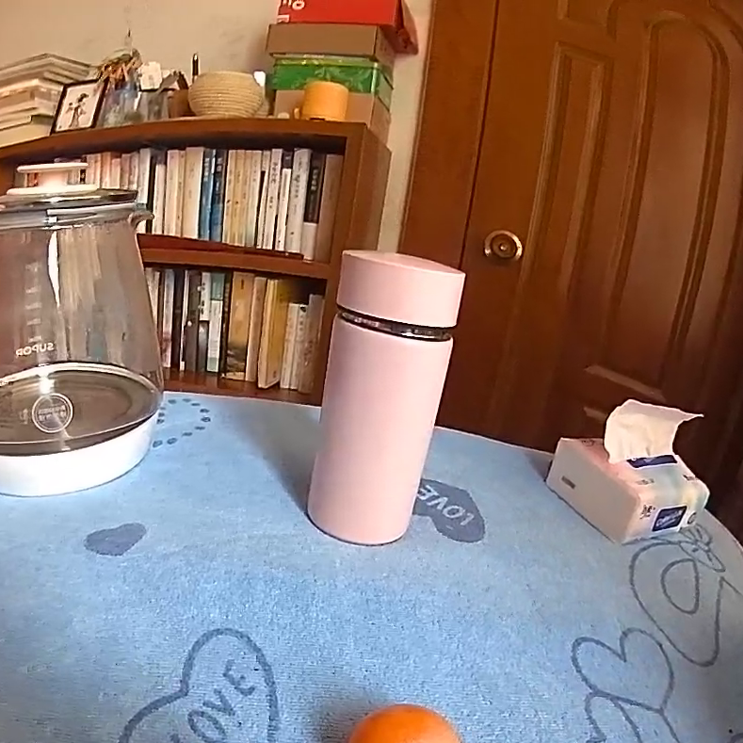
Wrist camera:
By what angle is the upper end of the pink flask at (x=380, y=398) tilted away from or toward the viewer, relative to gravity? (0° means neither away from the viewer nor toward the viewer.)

Toward by 1 degree.

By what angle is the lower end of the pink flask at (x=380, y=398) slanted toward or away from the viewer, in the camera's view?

Away by 21 degrees.

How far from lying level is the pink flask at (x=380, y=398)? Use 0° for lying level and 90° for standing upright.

88 degrees.

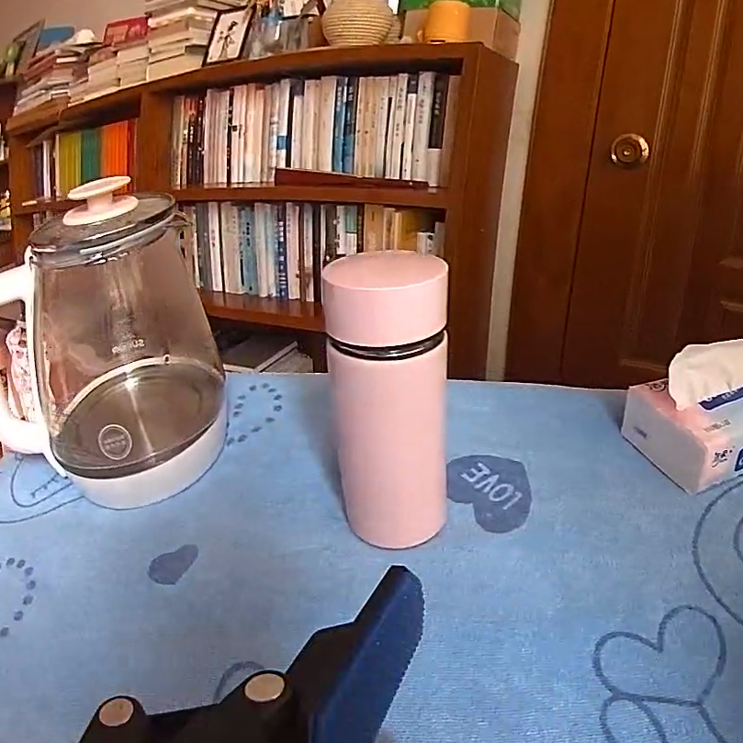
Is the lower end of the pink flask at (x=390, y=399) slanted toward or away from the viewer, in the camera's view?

Away.

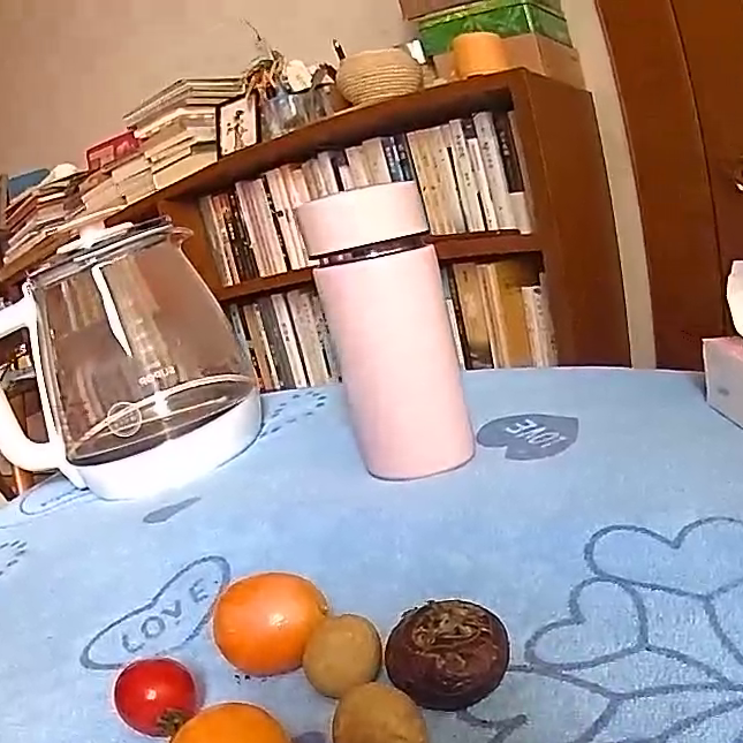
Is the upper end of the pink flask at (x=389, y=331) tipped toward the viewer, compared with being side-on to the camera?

Yes.

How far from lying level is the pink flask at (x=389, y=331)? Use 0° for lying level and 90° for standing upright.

90 degrees.

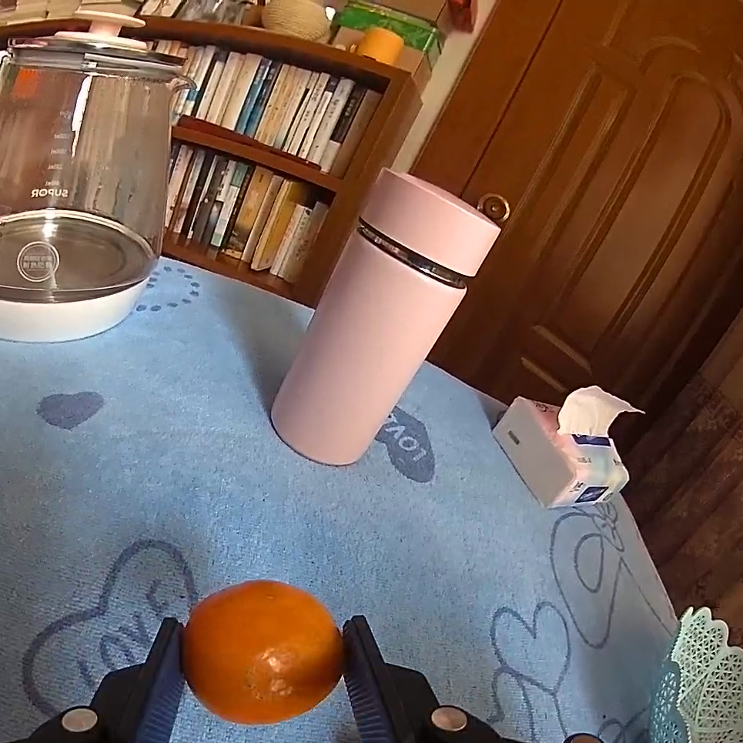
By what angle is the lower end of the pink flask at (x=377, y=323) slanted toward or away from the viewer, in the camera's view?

Away by 22 degrees.

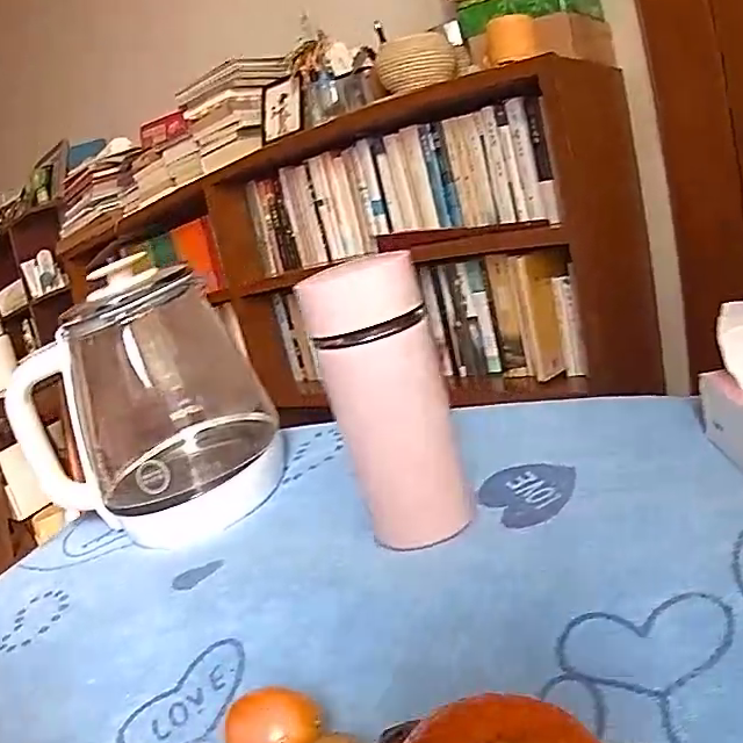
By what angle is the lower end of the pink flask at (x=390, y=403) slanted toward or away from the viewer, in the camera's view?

Away by 17 degrees.

